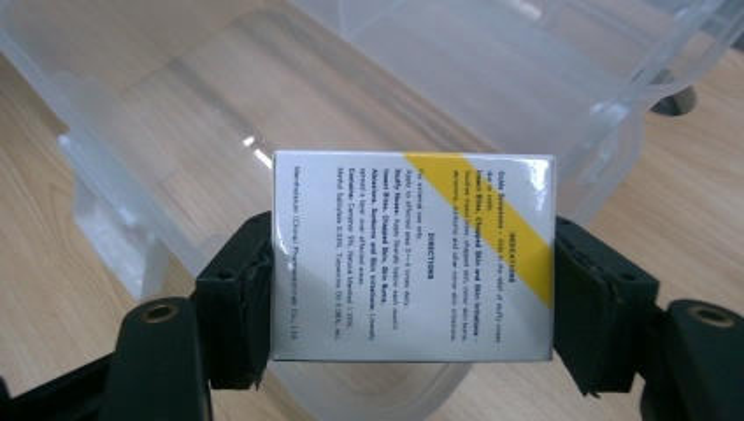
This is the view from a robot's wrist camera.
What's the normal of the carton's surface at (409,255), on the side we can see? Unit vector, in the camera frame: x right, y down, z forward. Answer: [0.01, -0.02, -1.00]
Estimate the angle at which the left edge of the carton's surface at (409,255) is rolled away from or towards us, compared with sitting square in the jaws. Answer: 0 degrees
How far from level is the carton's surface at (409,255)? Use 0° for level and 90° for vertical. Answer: 23 degrees
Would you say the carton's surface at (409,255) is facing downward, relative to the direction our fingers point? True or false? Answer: False
